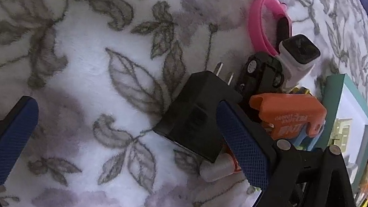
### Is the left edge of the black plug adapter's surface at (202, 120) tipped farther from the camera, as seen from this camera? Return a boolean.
False

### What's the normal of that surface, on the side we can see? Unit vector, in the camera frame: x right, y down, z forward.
(0.45, 0.02, -0.89)

